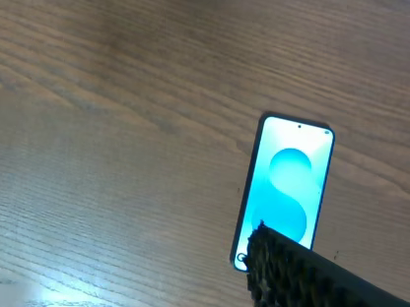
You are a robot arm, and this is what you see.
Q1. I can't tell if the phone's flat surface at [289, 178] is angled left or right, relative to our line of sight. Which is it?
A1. Right.

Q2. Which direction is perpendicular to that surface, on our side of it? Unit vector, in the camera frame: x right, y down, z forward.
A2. (0.31, 0.05, -0.95)

